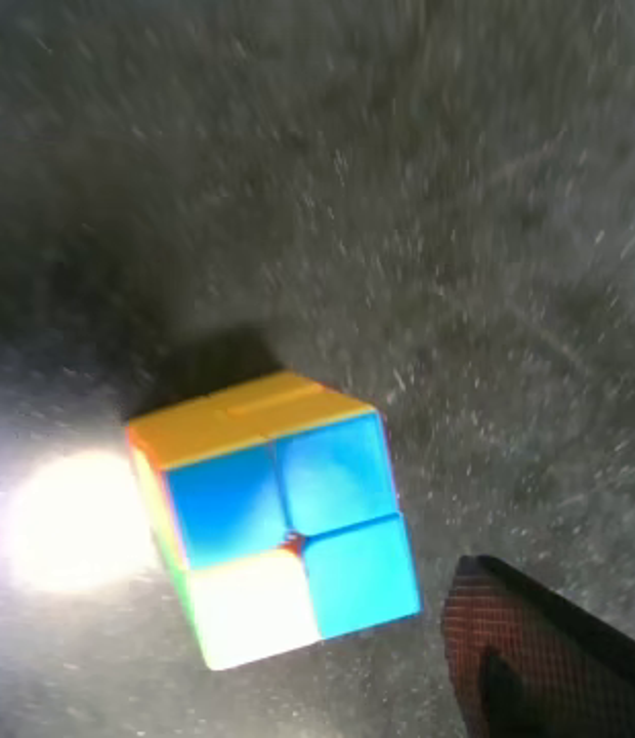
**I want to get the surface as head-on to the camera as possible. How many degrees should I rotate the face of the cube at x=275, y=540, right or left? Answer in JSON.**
{"turn": "left", "degrees": 19}

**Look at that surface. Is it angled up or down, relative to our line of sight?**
Down

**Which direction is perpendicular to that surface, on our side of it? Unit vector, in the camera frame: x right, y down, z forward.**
x=0.38, y=0.12, z=-0.92

